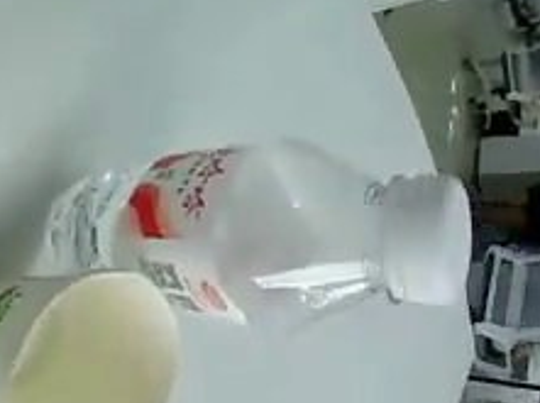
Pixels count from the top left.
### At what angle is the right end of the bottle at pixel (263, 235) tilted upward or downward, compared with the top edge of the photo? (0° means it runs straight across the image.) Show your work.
Ends: right (469, 255); left (49, 218)
Result: 5° downward.

